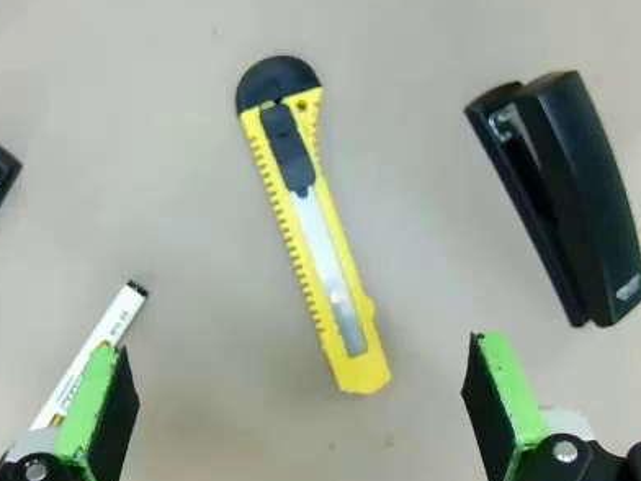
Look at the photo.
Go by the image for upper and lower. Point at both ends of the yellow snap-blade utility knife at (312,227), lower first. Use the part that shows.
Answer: (365,394) and (257,61)
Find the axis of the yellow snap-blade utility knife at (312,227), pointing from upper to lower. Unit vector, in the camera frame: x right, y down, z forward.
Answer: (0.31, 0.95, 0.08)
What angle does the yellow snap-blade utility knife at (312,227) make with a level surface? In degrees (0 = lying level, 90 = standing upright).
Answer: 2 degrees
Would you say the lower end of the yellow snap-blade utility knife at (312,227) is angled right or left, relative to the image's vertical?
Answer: right
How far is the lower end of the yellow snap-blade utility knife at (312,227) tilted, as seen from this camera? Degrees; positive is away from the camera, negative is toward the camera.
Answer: 3
